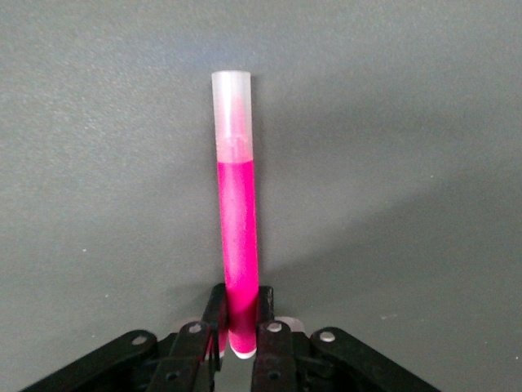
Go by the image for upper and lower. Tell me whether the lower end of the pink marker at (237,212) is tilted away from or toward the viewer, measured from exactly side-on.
away from the viewer
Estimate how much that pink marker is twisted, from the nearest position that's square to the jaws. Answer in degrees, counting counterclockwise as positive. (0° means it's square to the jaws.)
1
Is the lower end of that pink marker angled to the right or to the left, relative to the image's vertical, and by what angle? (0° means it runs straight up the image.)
3° to the right
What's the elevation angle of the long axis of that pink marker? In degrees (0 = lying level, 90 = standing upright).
5°
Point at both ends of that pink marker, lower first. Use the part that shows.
(245,358) and (231,71)
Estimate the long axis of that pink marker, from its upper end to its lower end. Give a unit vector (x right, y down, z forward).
[0.03, 0.99, 0.16]
